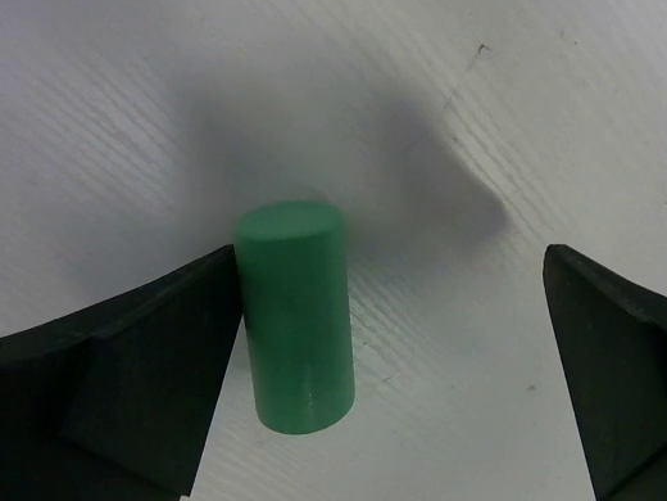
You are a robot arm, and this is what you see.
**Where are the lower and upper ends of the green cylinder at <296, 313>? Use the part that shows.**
<307, 433> and <286, 201>

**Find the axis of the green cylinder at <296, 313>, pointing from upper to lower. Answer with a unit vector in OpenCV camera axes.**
[0.07, 0.95, 0.29]

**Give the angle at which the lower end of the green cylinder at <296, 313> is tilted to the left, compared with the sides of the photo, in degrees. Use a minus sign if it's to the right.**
-5

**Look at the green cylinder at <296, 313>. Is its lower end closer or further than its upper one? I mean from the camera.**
further

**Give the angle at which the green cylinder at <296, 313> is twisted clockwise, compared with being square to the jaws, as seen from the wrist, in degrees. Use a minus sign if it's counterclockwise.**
-3

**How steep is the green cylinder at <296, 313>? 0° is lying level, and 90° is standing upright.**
5°

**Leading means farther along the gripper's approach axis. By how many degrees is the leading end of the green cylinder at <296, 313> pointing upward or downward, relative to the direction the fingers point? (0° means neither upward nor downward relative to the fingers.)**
53° upward

